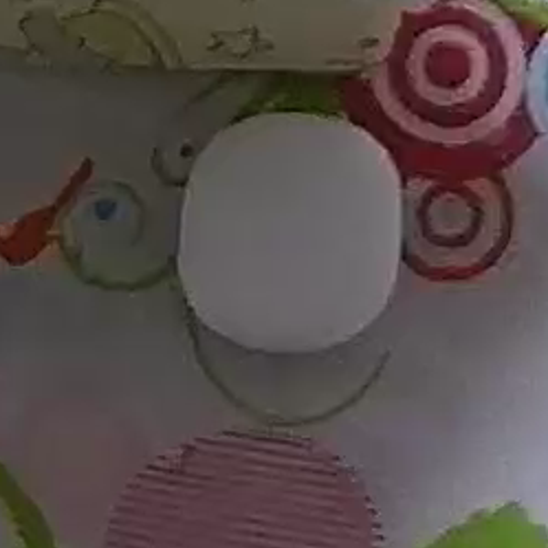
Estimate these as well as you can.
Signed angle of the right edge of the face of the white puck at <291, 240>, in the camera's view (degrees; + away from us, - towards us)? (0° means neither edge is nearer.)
1
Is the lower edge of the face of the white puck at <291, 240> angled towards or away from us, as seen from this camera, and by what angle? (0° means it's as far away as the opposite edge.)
16 deg towards
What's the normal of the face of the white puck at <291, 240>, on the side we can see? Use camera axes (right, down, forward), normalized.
x=0.00, y=-0.24, z=-0.97
